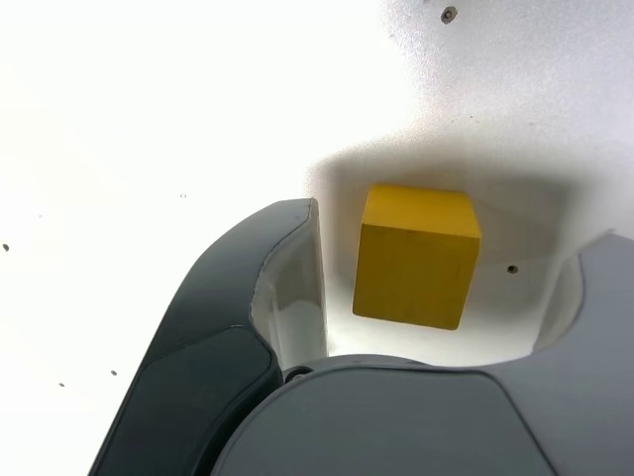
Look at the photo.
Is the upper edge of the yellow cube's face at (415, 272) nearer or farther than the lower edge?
Nearer.
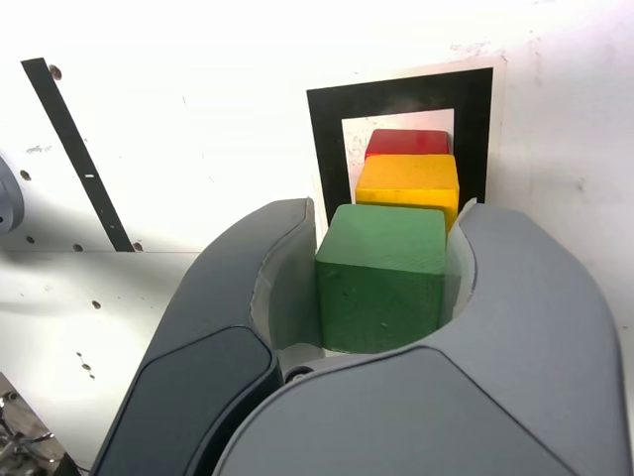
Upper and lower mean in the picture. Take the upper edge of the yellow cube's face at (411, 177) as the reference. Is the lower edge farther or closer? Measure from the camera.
Closer.
